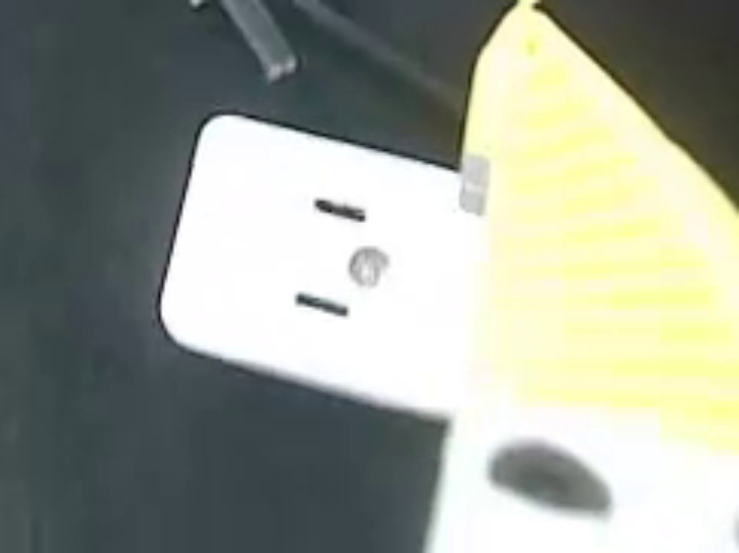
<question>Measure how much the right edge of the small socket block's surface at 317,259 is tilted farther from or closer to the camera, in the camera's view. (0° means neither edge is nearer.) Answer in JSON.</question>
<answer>{"direction": "closer", "degrees": 3}</answer>
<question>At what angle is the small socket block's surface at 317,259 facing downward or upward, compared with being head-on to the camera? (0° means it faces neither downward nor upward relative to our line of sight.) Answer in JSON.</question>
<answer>{"direction": "up", "degrees": 9}</answer>
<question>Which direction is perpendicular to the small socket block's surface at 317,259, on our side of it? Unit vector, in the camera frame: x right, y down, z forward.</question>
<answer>(-0.01, -0.15, -0.99)</answer>
